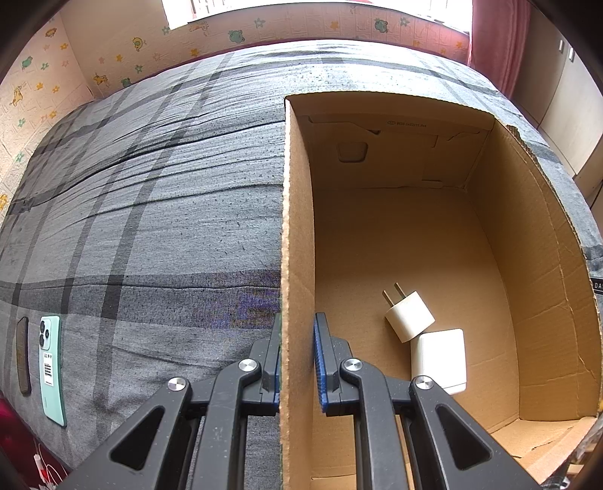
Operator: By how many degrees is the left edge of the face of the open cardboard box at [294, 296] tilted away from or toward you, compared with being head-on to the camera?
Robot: 71° toward
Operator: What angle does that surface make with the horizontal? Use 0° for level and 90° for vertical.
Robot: 74°
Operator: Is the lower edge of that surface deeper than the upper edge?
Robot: No
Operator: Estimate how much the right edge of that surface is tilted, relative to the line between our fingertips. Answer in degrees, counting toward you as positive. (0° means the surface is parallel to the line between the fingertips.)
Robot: -70
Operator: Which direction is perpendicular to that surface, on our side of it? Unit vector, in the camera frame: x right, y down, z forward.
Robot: x=0.95, y=-0.17, z=-0.26
